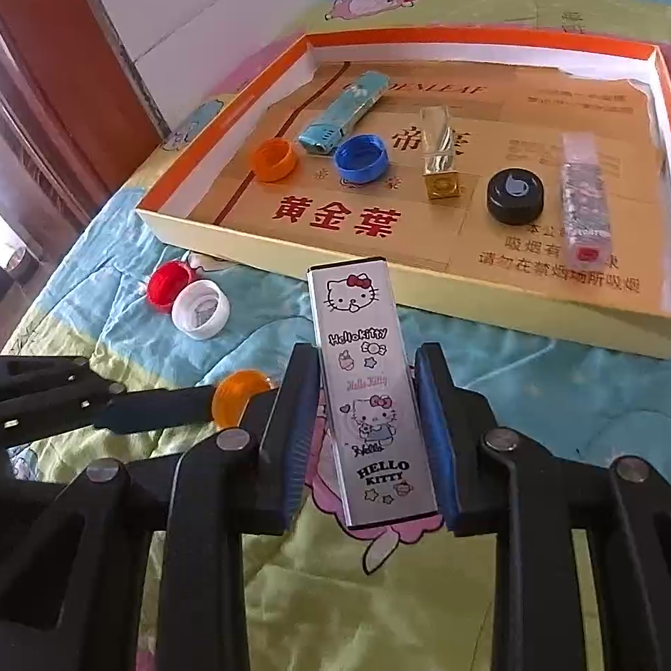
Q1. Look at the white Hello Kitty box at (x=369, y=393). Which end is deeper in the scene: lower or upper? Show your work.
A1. Ends: upper (x=347, y=261); lower (x=392, y=523)
Axis, lower to upper (right, down, forward): [-0.13, -0.94, 0.32]
Result: the upper end

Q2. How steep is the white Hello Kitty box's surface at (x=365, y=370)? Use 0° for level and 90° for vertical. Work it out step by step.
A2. Normal (right, down, forward): [-0.09, -0.32, -0.94]
Up: [-0.29, -0.48, -0.83]
Result: 16°

